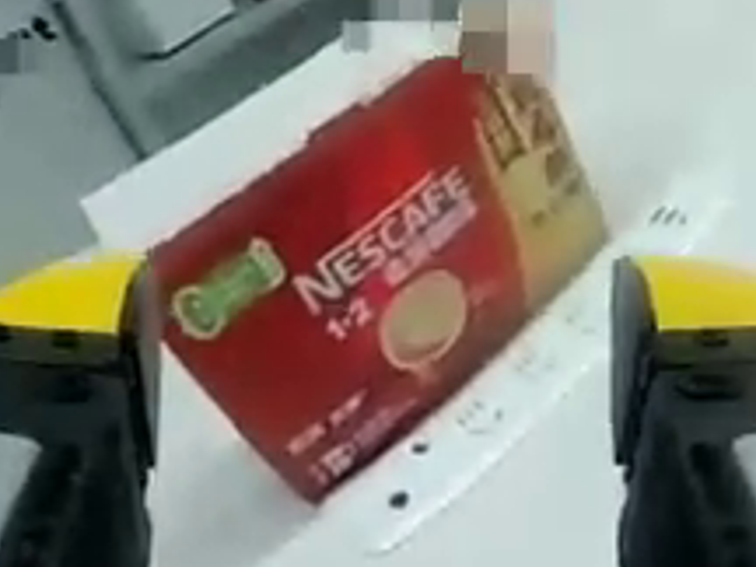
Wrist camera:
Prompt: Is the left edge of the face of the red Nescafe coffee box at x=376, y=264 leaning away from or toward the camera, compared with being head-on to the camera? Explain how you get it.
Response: Normal (right, down, forward): x=0.51, y=0.28, z=-0.81
Result: toward the camera

